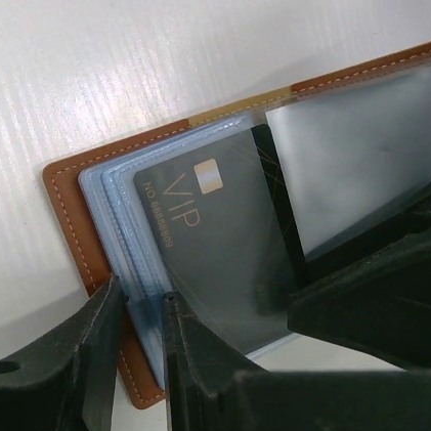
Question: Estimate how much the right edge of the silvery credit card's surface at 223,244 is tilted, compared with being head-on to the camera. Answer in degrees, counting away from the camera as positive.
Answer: 21

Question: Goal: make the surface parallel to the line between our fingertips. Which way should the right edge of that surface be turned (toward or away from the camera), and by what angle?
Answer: Turn it 12 degrees toward the camera.

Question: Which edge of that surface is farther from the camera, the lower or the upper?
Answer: Lower.

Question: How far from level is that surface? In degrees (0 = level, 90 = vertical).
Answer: 10 degrees.

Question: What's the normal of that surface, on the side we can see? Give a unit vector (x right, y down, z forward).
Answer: x=0.33, y=0.12, z=-0.94

